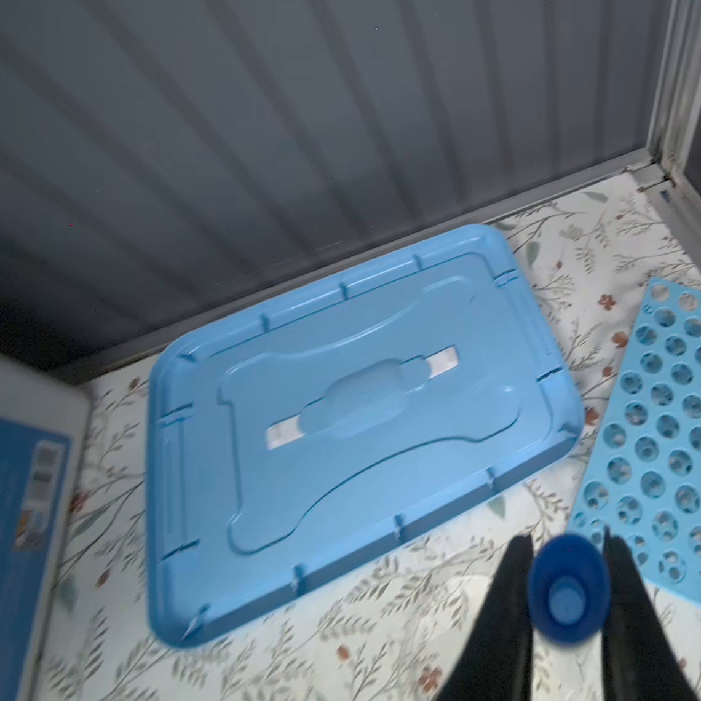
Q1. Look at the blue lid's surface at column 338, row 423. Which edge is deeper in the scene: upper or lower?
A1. upper

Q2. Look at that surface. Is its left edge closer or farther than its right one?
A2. farther

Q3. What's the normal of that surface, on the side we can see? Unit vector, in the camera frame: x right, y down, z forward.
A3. x=-0.43, y=-0.42, z=-0.80

